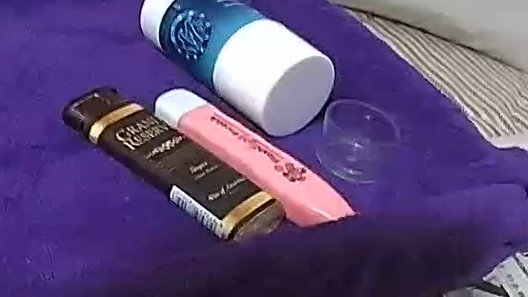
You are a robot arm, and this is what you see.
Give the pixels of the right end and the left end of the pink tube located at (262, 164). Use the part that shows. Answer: (343, 227) and (178, 104)
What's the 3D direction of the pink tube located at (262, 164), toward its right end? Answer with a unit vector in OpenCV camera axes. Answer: (0.74, 0.54, -0.40)
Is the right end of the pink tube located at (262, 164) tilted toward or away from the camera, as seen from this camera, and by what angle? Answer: Toward the camera by 24°.
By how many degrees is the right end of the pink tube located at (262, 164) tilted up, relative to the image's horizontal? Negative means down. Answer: -37
